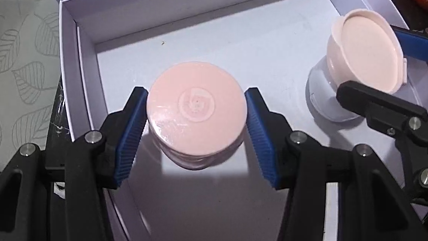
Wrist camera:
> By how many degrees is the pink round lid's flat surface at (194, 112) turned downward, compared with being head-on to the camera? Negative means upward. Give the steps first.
Normal (right, down, forward): x=0.16, y=-0.22, z=-0.96
Result: -15
